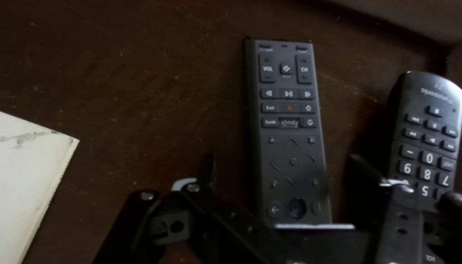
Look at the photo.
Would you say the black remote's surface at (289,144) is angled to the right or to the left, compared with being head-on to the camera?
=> Right.
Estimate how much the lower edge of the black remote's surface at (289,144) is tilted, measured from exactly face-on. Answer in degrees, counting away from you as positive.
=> -9
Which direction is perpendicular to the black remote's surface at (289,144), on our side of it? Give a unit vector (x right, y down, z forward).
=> x=0.16, y=-0.19, z=-0.97
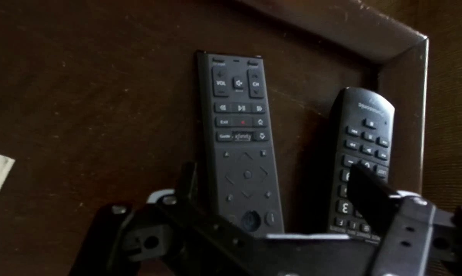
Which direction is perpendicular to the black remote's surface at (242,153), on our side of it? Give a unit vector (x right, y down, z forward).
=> x=0.35, y=-0.19, z=-0.92
